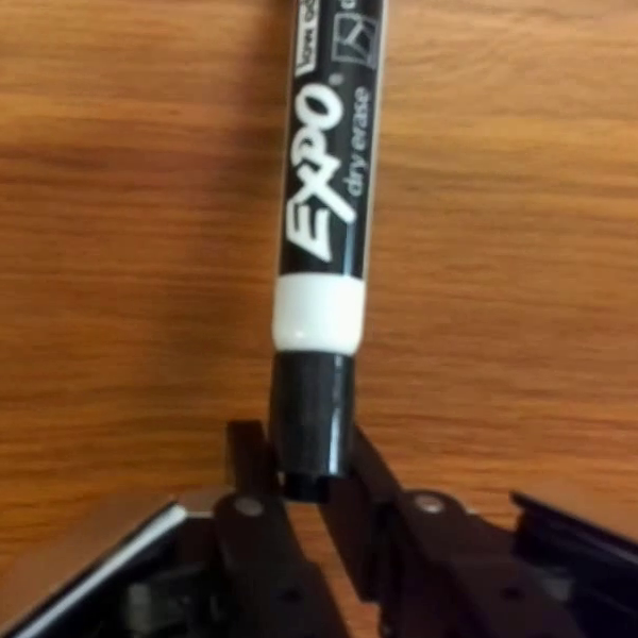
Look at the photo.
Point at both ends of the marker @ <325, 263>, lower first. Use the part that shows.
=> <302, 500> and <349, 0>
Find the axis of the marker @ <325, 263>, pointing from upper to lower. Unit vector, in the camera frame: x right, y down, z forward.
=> [-0.08, 1.00, -0.02]
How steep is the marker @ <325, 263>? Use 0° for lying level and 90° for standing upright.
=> 14 degrees
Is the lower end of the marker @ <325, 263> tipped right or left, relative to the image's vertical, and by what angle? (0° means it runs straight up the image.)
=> left by 5 degrees
